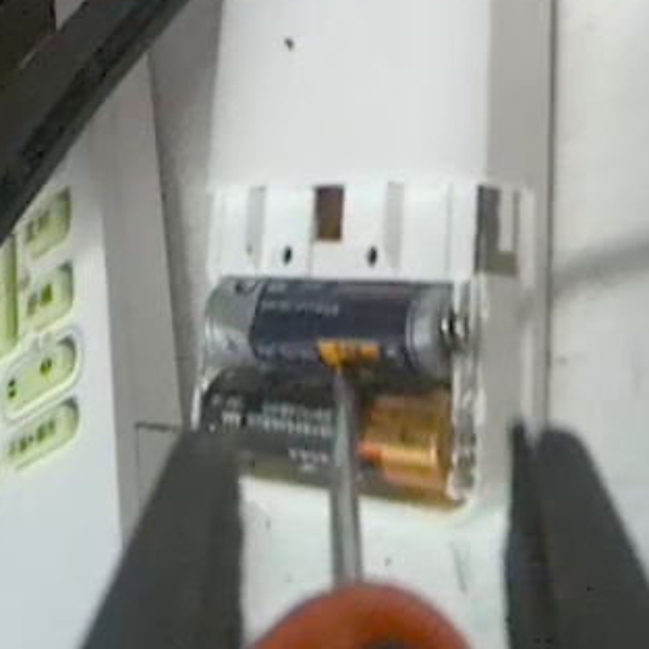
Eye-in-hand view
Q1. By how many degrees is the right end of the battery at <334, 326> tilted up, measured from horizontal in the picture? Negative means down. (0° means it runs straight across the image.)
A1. -4

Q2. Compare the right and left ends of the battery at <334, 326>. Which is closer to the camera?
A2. the right end

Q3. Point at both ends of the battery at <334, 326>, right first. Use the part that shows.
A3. <463, 335> and <204, 316>

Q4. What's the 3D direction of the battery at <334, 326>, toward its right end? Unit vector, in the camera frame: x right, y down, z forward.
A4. (0.74, 0.05, -0.67)

